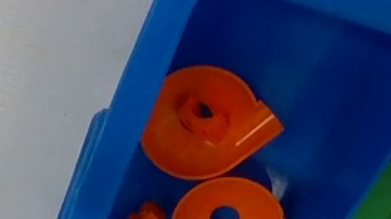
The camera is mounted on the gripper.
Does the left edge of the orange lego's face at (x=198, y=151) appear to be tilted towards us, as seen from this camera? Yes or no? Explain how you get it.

Normal (right, down, forward): x=0.16, y=0.13, z=-0.98
Result: Yes

